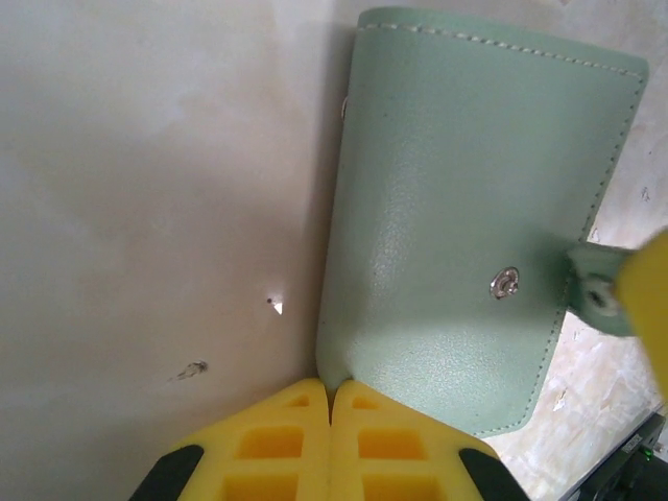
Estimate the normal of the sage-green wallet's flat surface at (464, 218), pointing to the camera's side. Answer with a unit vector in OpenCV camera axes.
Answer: (0.38, 0.38, -0.84)
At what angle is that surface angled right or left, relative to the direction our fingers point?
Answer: Right by 22°.
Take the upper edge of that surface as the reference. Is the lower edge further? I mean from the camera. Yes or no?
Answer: Yes.
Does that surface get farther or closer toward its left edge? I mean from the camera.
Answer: Closer.
